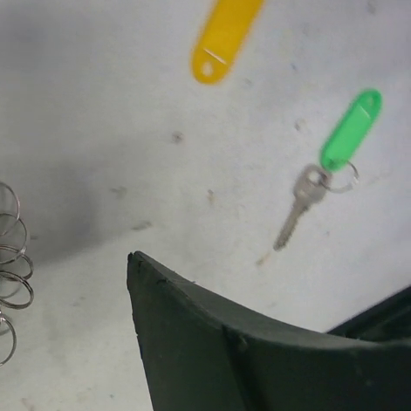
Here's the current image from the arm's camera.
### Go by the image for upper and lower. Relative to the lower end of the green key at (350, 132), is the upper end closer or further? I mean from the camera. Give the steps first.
Ends: upper (377, 90); lower (326, 170)
Axis, lower to upper (right, down, forward): (0.48, -0.87, 0.08)
Result: Further

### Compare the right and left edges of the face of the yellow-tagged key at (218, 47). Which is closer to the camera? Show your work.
Normal (right, down, forward): (0.64, 0.37, -0.68)
Result: Left

